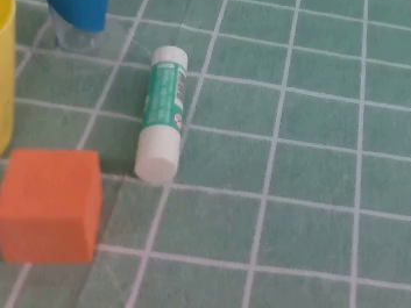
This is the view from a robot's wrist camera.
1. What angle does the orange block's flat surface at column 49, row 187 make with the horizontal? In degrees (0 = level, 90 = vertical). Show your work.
Normal (right, down, forward): [0.06, -0.61, -0.79]
Up: [0.05, -0.63, -0.77]
Result: 2°.
